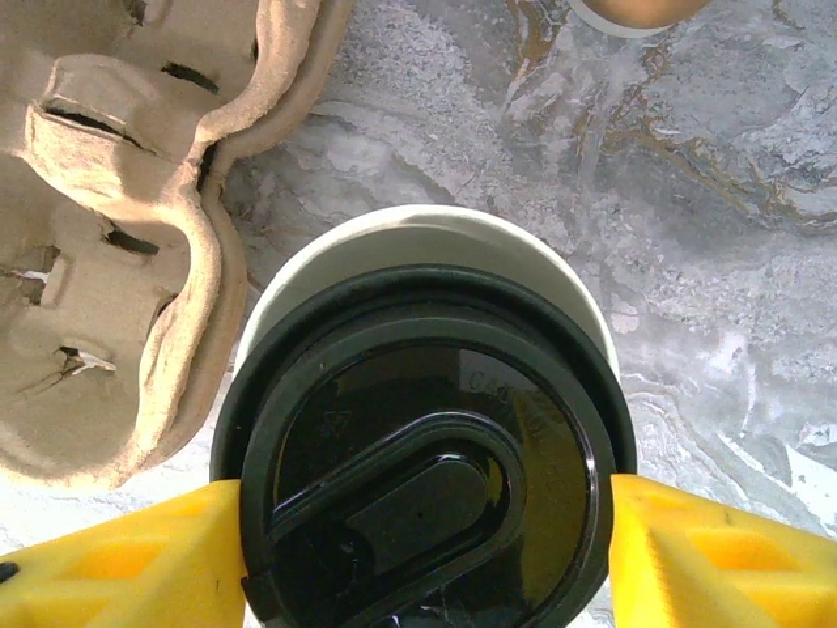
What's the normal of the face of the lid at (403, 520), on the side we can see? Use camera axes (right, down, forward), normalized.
(0.05, 0.03, -1.00)
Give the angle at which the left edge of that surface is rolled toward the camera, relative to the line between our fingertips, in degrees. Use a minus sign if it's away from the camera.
3
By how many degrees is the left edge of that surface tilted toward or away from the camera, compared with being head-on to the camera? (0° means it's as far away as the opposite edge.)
1 degree toward
